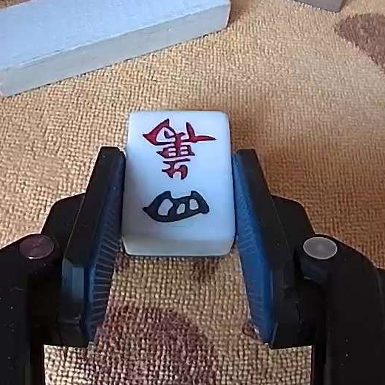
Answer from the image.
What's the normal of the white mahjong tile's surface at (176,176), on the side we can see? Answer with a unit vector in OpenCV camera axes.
x=0.05, y=-0.40, z=-0.92
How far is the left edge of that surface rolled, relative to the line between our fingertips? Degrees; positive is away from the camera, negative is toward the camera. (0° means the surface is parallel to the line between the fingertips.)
0
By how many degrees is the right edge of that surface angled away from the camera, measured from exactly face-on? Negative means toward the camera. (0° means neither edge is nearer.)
2
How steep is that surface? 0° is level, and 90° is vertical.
3 degrees
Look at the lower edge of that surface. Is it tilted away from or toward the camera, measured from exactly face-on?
Toward the camera
